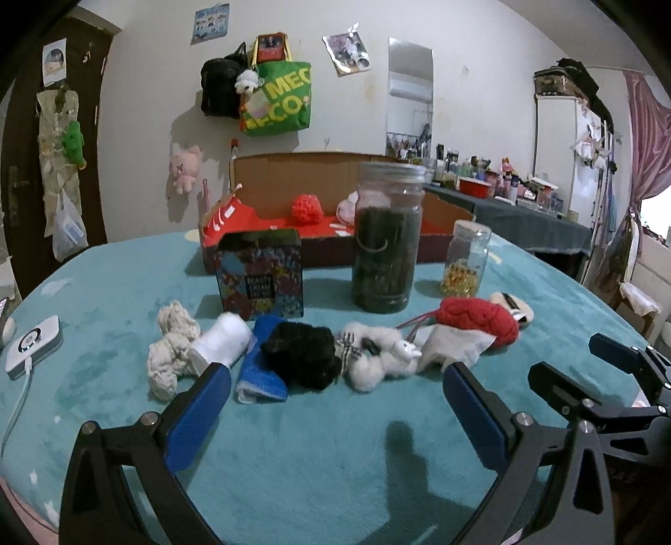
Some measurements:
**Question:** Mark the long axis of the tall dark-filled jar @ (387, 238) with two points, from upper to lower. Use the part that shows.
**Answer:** (391, 163) and (380, 313)

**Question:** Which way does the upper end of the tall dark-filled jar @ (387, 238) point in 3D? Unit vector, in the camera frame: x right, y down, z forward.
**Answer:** (0.00, -0.91, -0.40)

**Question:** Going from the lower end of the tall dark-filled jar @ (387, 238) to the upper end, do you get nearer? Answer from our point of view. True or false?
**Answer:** True.

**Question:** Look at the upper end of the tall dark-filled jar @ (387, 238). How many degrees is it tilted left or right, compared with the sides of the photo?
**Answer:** Right by 4 deg.

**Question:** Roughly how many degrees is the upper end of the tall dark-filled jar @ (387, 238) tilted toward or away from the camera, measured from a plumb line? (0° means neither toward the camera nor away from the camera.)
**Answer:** 0 deg.

